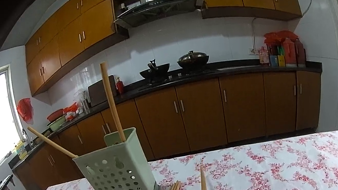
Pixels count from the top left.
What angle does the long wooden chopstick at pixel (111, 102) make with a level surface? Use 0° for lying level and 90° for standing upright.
62 deg
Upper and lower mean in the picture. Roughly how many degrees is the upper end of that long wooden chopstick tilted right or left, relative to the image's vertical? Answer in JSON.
{"direction": "left", "degrees": 16}
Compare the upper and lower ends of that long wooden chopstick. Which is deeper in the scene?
lower
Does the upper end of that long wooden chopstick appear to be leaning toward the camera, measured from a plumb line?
yes
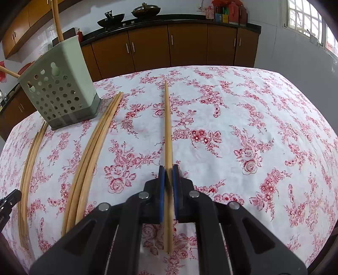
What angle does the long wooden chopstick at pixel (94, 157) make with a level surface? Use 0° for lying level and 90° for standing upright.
0 deg
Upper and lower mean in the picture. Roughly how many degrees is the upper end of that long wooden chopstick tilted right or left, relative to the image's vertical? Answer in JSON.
{"direction": "right", "degrees": 18}
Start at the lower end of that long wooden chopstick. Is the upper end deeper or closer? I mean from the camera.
deeper
